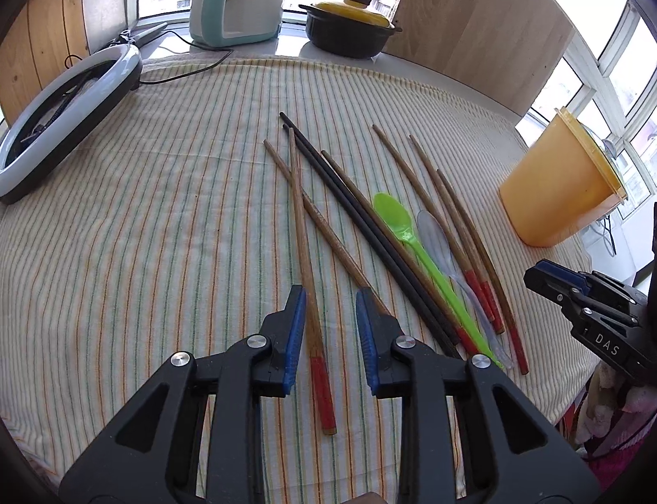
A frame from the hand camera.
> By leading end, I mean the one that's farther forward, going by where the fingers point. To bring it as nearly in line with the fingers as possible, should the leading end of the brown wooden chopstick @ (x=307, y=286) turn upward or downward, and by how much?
Turn it downward by 47 deg.
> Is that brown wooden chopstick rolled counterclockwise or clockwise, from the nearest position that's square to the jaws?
Counterclockwise.
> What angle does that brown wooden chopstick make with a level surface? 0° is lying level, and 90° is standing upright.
1 deg.
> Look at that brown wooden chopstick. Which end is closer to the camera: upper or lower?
The lower end.
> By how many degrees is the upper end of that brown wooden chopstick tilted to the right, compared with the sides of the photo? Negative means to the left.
-7
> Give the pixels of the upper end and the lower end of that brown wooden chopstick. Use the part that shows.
(x=292, y=135) and (x=330, y=434)
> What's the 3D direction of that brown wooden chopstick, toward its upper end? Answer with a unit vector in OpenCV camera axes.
[-0.15, -0.91, 0.39]
